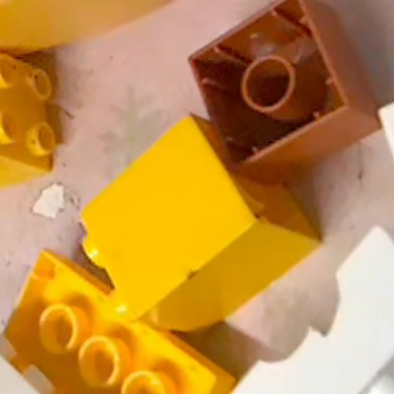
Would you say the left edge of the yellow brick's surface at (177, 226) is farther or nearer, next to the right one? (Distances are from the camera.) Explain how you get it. Normal (right, down, forward): [-0.51, -0.13, -0.85]
Result: farther
